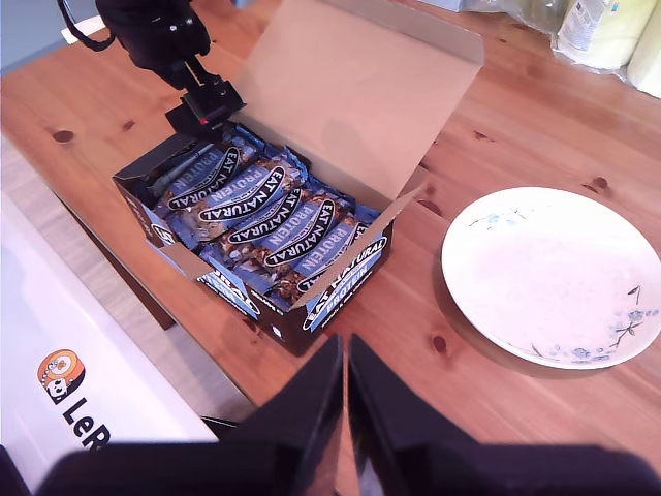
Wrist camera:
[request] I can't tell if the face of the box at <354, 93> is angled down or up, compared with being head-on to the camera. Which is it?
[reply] Up
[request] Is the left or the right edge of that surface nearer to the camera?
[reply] Right
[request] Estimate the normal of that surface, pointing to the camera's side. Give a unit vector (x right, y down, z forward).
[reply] x=-0.42, y=-0.14, z=-0.90
